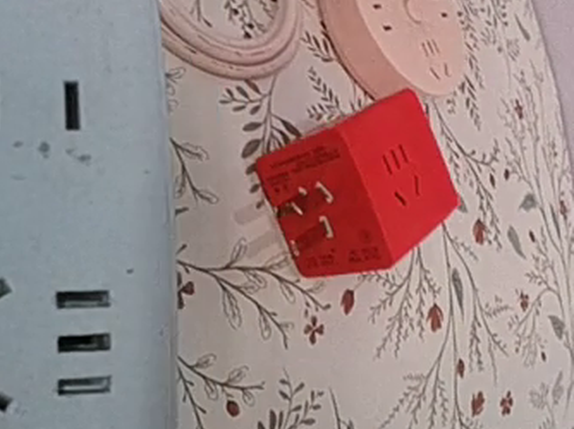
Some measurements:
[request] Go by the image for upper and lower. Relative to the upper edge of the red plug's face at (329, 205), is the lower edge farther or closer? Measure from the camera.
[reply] Farther.
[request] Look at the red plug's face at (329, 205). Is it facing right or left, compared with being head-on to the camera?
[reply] Left.
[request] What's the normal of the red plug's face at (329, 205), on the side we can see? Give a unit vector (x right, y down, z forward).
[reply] (-0.68, 0.40, -0.62)
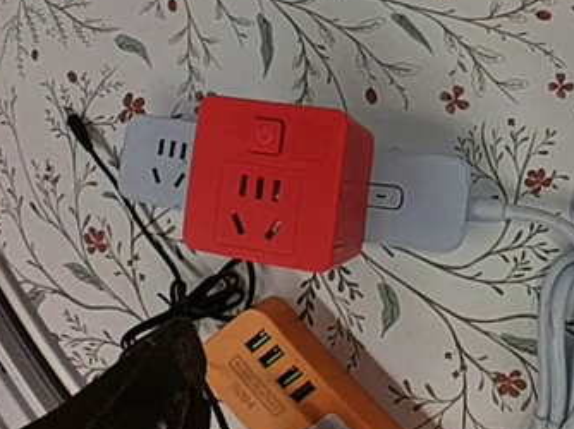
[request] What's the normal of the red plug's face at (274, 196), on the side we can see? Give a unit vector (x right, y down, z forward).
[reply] (-0.29, 0.02, -0.96)
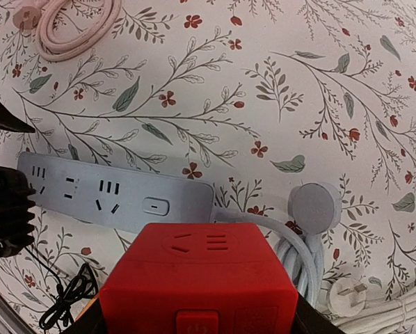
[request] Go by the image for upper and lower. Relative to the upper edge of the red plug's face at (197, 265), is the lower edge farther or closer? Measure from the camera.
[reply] Closer.
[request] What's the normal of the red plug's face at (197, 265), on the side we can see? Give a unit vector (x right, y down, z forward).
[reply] (0.00, -0.99, -0.11)
